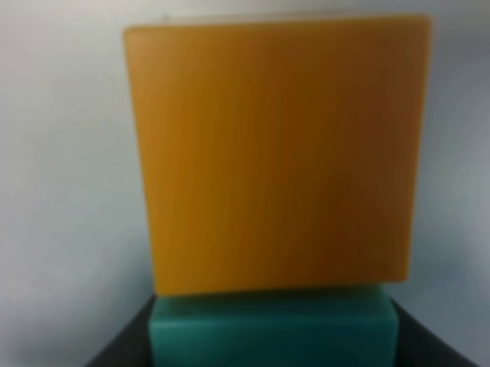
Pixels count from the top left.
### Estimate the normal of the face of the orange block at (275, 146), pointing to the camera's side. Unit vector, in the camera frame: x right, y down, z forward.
(0.01, 0.38, -0.93)

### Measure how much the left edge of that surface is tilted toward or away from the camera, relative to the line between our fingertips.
0°

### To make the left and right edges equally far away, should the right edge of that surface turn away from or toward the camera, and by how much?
turn it 5° toward the camera

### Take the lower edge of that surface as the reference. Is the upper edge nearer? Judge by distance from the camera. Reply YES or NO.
YES

